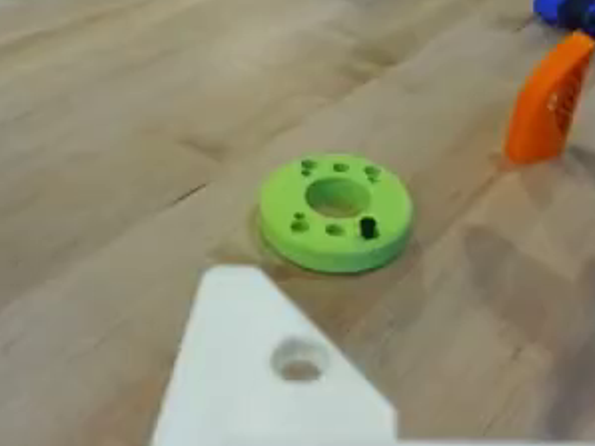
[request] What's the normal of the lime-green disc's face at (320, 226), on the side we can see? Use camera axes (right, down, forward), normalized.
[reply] (0.03, -0.74, -0.67)
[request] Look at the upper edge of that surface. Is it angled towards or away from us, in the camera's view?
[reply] away
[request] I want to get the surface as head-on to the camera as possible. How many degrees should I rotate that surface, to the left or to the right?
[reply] turn it left by 4°
